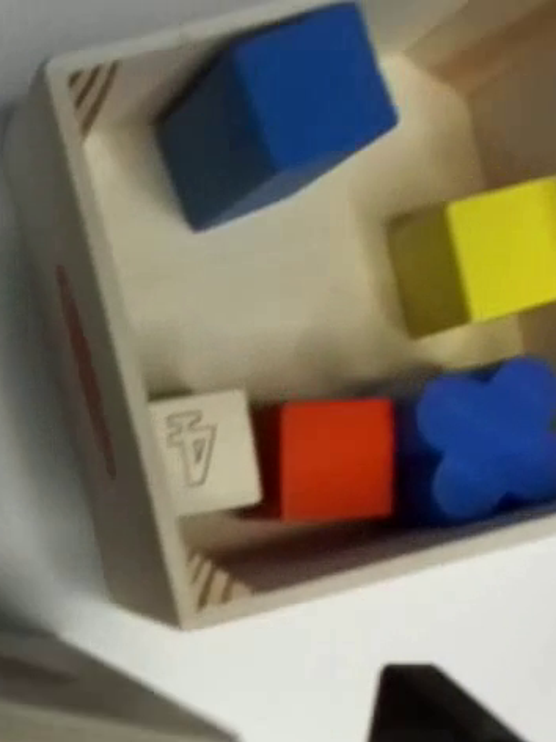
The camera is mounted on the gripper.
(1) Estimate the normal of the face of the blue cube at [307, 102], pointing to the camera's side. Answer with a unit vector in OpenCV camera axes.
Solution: [0.35, -0.14, -0.93]
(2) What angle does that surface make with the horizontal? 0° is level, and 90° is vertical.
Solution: 3 deg
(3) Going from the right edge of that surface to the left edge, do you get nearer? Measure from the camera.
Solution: yep
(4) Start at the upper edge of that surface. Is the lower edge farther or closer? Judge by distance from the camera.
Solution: closer
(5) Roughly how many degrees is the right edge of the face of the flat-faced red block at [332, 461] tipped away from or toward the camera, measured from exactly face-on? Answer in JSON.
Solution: {"direction": "away", "degrees": 24}
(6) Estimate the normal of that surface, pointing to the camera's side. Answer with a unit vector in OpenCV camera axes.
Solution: [0.37, -0.10, -0.92]
